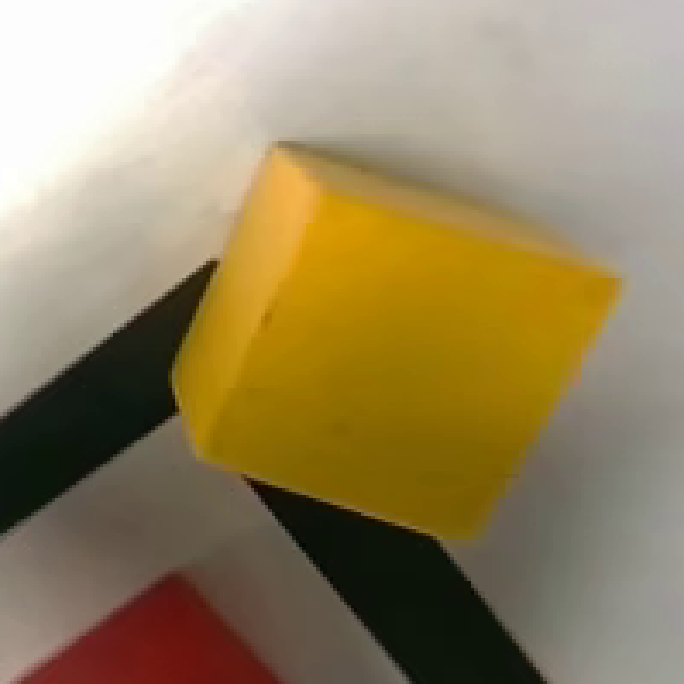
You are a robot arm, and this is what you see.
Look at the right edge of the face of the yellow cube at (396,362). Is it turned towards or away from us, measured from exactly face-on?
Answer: away from us
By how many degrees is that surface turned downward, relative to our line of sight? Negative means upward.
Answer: 18
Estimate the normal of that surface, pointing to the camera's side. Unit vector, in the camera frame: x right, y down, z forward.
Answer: x=0.19, y=0.29, z=-0.94
